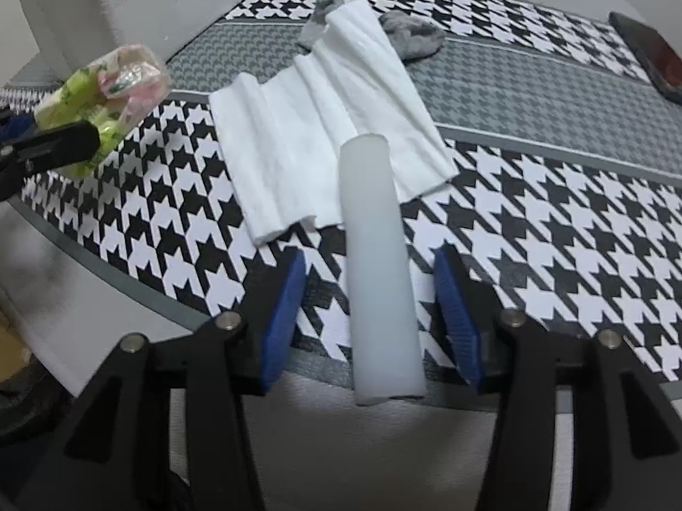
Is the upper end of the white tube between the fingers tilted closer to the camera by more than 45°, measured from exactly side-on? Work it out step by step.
Ends: upper (365, 134); lower (390, 402)
Axis, lower to upper (right, down, forward): x=-0.03, y=-0.91, z=0.41
Result: no

